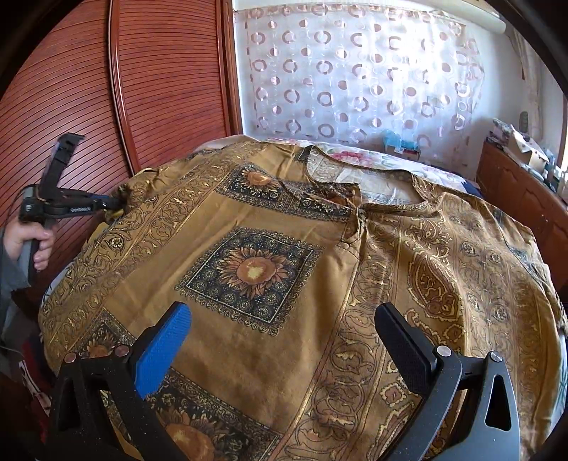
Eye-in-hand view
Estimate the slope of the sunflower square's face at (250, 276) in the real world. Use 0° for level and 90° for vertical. 1 degree
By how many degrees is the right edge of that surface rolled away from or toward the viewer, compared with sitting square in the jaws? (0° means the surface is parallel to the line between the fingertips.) 6 degrees toward the viewer
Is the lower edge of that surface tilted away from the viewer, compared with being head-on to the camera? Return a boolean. false
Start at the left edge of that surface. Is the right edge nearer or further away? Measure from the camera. nearer
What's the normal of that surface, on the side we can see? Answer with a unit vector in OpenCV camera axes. [-0.09, -0.77, -0.64]
